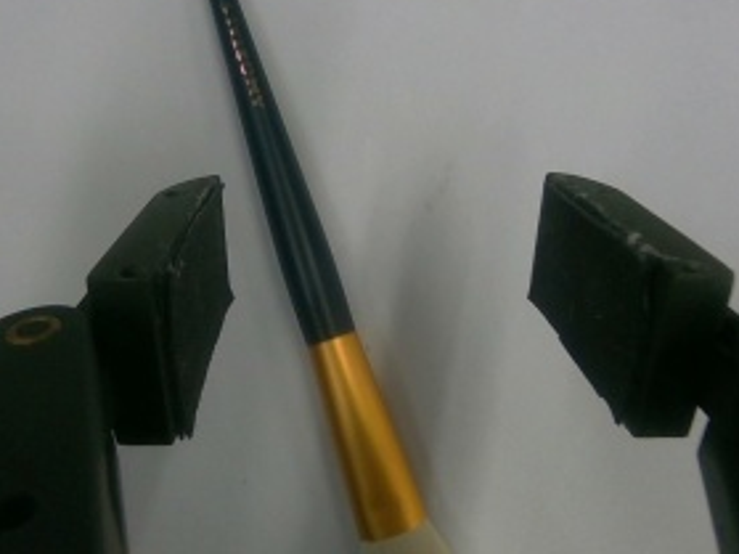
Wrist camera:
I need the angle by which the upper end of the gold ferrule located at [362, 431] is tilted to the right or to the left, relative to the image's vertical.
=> To the left by 19°
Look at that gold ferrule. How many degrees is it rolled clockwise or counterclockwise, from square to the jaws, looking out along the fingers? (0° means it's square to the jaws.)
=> Counterclockwise by 22°
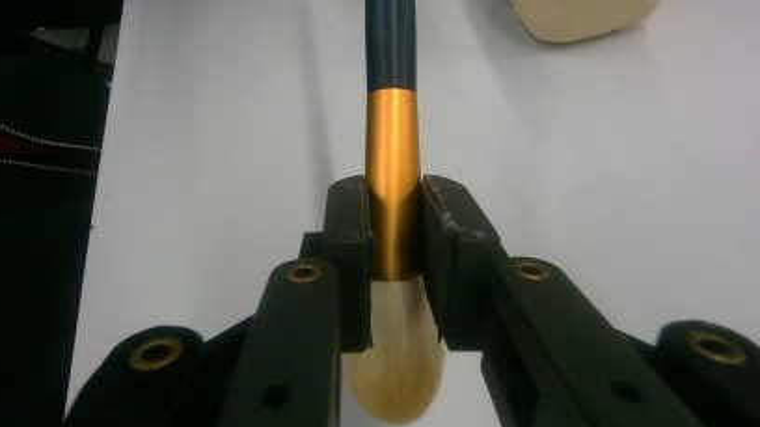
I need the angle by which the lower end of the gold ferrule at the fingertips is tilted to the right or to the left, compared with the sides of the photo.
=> To the right by 1°
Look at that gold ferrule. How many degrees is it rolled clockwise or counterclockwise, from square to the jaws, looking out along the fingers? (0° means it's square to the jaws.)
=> Counterclockwise by 1°
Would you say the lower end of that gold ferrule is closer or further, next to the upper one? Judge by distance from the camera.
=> Closer
